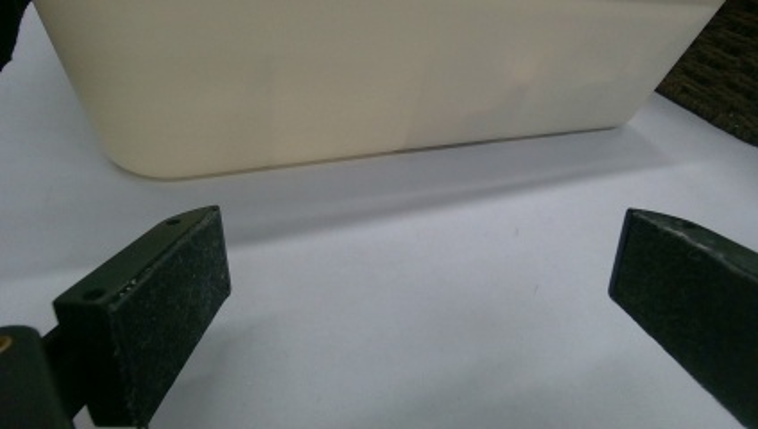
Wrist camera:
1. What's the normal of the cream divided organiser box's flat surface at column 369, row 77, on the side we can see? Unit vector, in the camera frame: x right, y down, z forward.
x=0.38, y=0.72, z=-0.58
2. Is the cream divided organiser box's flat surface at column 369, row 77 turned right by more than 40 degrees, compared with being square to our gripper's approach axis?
no
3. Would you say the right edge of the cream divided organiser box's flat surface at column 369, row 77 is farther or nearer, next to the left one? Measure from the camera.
farther
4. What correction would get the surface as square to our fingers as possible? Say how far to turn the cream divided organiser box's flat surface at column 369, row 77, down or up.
turn it up by 32 degrees
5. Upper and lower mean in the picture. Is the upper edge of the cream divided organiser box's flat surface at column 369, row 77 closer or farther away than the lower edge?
closer
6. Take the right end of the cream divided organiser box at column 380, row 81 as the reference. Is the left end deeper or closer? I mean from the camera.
closer
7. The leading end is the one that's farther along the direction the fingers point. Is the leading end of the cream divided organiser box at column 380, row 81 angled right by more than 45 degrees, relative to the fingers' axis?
yes
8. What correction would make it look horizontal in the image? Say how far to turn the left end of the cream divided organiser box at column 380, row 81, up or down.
turn it up by 5 degrees
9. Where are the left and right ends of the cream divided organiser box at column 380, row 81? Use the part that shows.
column 71, row 111 and column 710, row 52
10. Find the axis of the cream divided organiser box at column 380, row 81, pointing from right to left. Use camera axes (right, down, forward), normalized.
x=-0.91, y=0.20, z=-0.35
